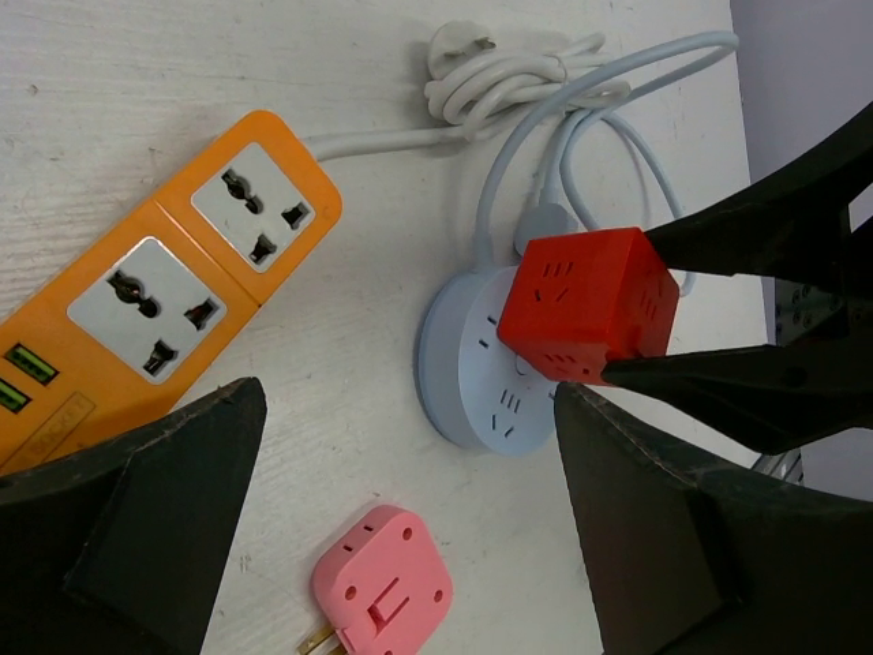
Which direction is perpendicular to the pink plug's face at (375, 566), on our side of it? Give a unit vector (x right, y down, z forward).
(0.68, -0.03, -0.73)
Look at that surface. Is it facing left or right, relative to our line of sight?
Right
